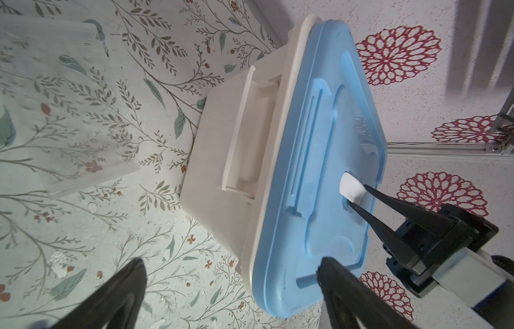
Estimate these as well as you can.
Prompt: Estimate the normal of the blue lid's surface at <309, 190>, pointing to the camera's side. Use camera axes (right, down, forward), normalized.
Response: x=0.78, y=0.09, z=-0.62

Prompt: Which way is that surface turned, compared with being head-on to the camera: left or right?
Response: right

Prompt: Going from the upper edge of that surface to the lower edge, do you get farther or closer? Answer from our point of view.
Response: farther

